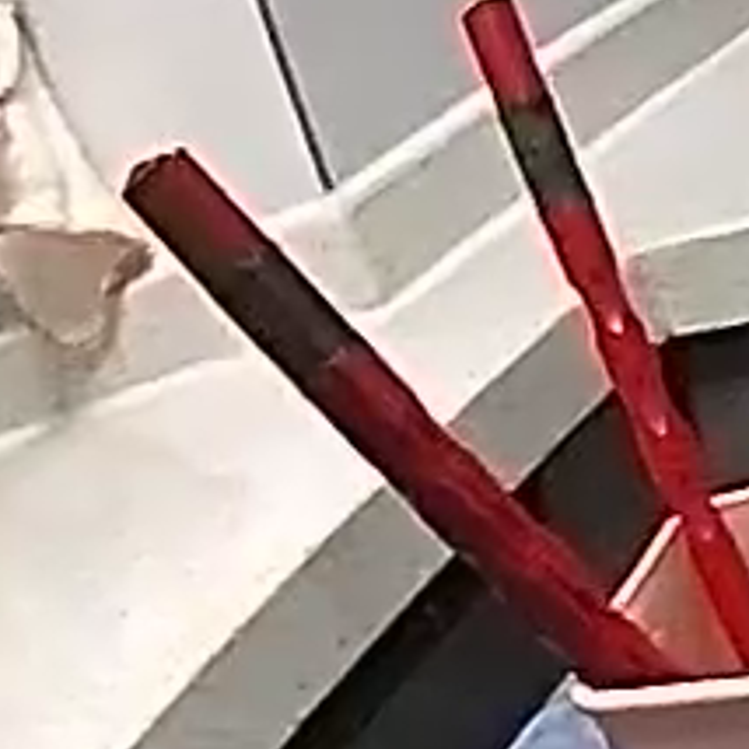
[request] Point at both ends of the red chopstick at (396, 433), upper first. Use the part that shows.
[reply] (139, 161) and (662, 703)
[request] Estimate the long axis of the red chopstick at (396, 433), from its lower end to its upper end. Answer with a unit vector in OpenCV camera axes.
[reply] [-0.69, -0.70, -0.19]
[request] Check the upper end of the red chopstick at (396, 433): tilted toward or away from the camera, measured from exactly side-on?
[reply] toward the camera
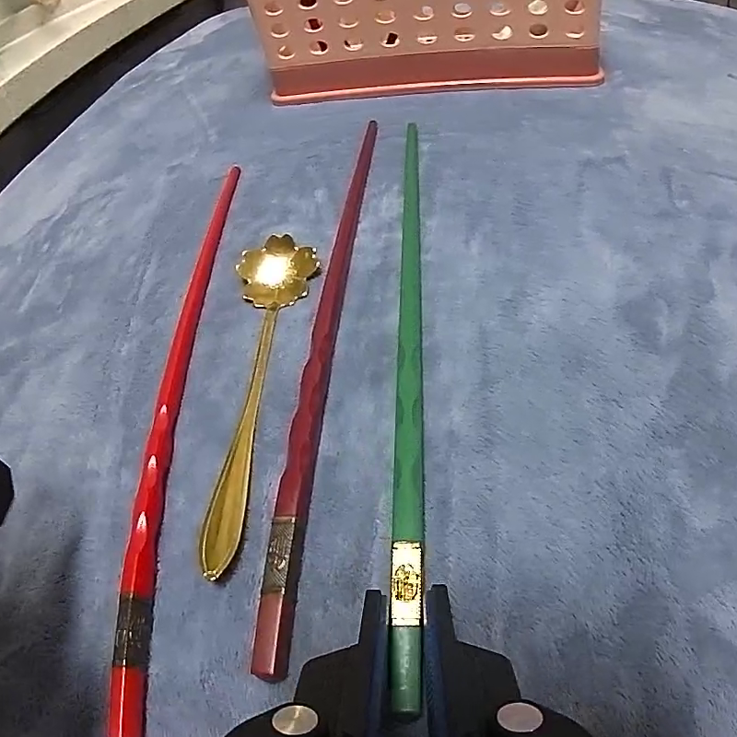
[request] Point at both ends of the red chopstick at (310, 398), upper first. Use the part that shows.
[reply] (374, 121) and (266, 680)
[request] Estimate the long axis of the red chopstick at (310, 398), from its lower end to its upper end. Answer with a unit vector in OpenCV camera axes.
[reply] [0.10, -0.78, 0.62]
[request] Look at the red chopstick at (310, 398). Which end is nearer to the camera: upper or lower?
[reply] the lower end
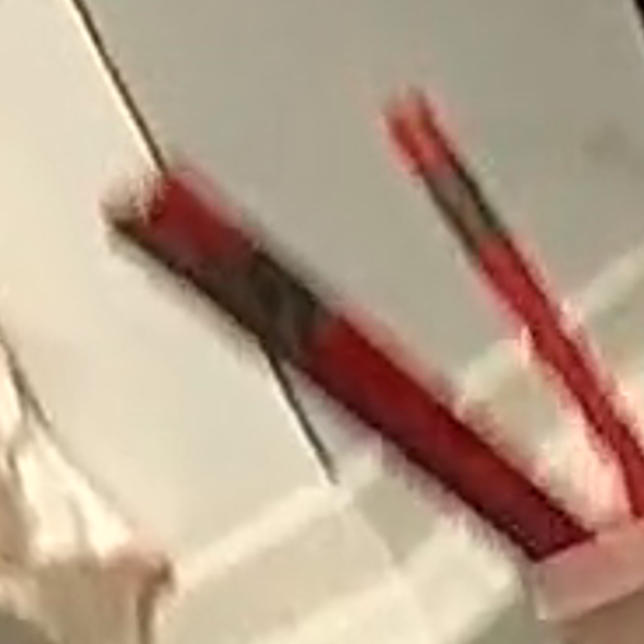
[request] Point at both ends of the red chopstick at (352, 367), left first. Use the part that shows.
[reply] (129, 186) and (577, 554)
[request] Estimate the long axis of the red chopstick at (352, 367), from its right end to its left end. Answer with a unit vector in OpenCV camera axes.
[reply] [-0.76, -0.65, -0.02]
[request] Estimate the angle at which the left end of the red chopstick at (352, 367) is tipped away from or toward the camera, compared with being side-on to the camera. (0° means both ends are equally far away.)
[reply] toward the camera by 3°
